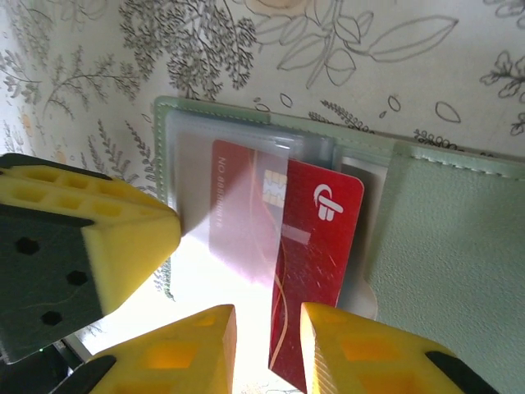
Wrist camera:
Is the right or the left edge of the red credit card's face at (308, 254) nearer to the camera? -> right
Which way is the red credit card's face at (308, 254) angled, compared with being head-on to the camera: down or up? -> down
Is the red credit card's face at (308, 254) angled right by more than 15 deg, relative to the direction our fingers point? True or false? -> false
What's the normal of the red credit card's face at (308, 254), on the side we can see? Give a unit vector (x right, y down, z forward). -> [-0.60, 0.26, -0.76]
